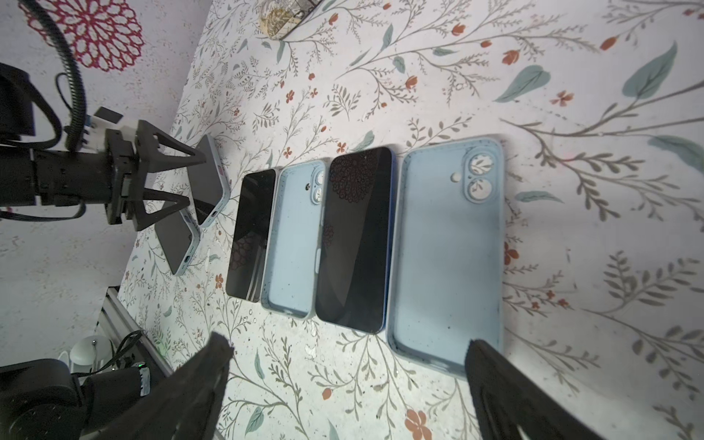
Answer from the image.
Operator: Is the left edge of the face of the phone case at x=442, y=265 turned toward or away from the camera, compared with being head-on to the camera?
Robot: Away from the camera.
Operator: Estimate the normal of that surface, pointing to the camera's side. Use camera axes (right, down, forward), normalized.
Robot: (-0.54, -0.20, -0.82)
